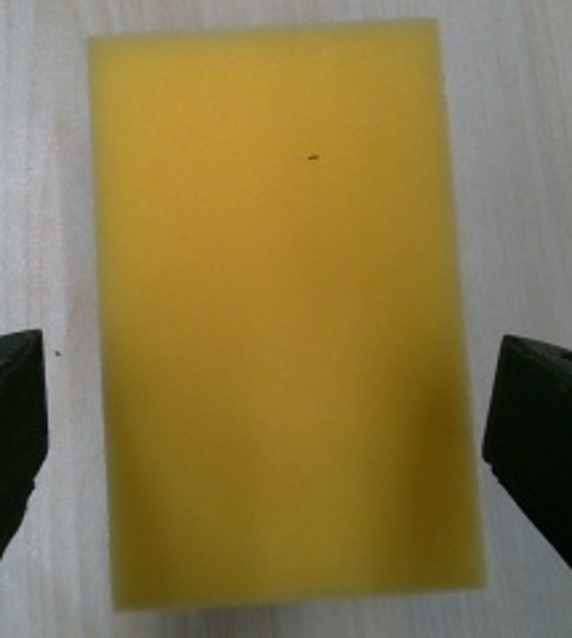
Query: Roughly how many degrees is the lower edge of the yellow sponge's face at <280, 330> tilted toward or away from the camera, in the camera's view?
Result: Toward the camera by 2°.
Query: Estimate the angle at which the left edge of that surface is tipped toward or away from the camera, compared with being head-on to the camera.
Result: Toward the camera by 6°.
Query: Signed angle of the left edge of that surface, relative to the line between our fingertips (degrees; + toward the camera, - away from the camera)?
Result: -1
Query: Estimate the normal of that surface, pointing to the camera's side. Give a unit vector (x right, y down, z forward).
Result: [0.11, -0.05, -0.99]
